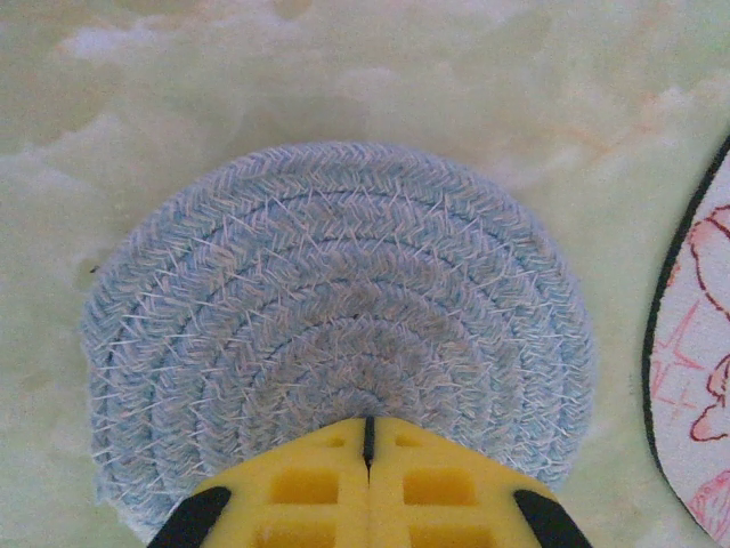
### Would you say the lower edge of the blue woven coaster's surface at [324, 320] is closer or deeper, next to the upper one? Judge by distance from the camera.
Deeper.

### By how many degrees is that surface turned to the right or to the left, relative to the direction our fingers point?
9° right.

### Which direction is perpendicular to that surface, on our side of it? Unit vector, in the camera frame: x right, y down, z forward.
(0.13, 0.26, -0.96)

